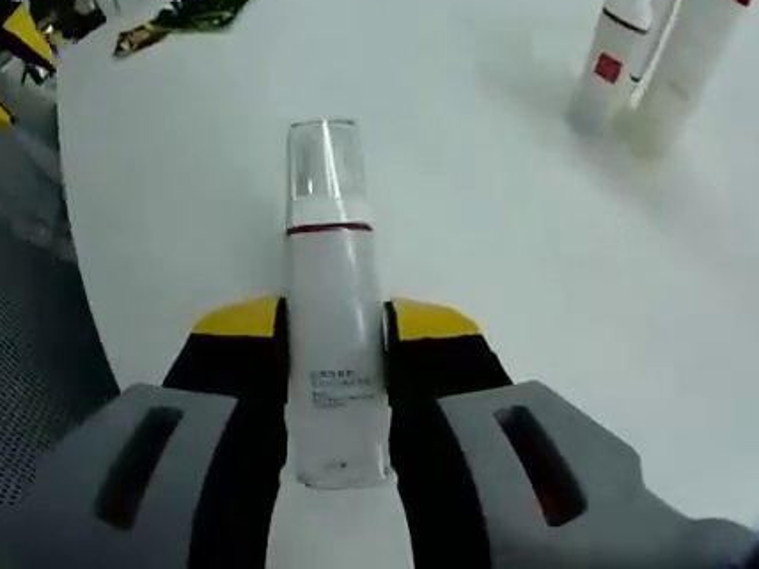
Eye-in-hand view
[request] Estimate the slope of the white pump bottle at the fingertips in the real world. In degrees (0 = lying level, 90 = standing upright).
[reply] 6 degrees.
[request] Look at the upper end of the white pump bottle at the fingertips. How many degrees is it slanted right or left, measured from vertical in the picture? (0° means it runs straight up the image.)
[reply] Left by 3 degrees.
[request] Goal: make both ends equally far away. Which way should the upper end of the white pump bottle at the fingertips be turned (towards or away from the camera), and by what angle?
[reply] Turn it towards the camera by 12 degrees.
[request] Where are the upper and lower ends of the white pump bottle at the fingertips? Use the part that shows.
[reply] (x=323, y=122) and (x=341, y=489)
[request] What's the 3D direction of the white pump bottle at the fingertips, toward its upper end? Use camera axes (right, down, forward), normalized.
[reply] x=-0.09, y=-0.97, z=0.21
